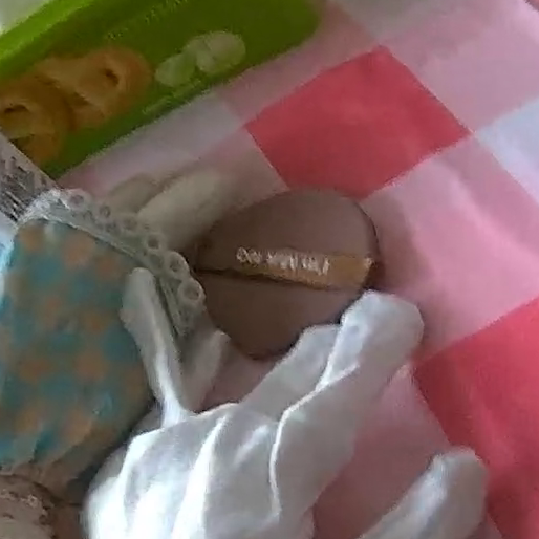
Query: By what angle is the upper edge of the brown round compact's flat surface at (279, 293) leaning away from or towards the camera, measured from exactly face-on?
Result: 20 degrees away
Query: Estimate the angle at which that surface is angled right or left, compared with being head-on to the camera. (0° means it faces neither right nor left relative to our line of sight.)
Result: 29 degrees left
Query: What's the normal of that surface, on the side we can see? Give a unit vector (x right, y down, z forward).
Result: x=-0.47, y=-0.33, z=-0.82
